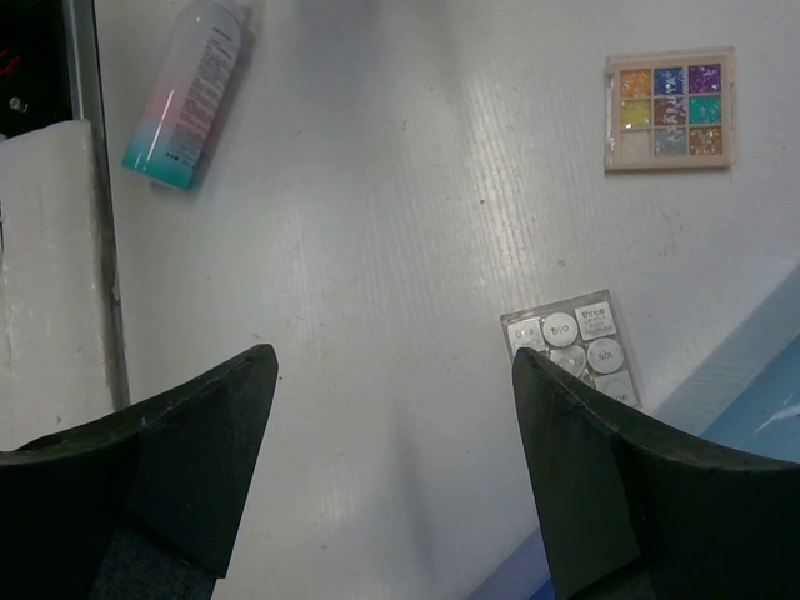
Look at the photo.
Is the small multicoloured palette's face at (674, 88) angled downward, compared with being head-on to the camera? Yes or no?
no

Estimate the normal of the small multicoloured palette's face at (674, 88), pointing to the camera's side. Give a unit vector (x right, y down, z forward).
(-0.26, -0.11, -0.96)

